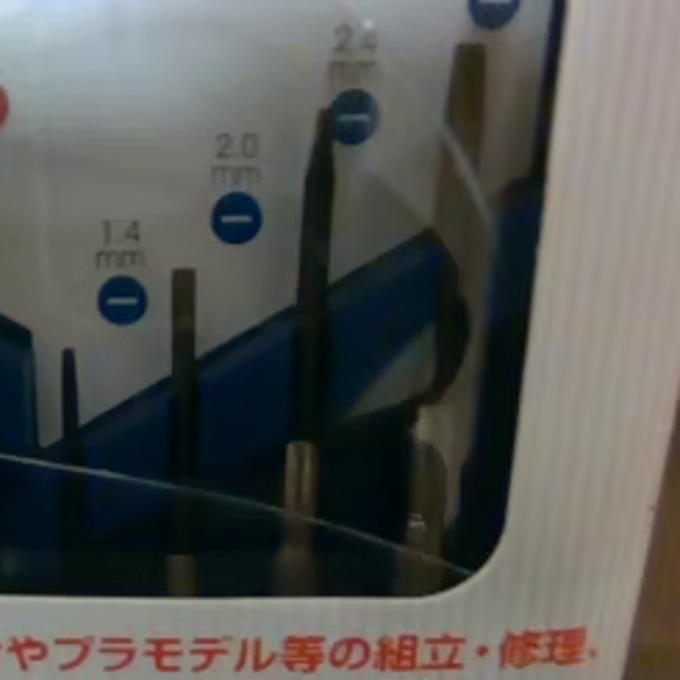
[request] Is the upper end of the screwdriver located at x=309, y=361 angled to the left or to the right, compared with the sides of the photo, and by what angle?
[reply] Right by 3 deg
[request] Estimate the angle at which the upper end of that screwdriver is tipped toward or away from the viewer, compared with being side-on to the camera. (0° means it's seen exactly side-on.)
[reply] Away by 6 deg
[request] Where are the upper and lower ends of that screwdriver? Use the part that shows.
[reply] x=323, y=109 and x=295, y=595
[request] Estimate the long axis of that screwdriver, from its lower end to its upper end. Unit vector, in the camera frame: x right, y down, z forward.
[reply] (0.04, -0.99, 0.11)
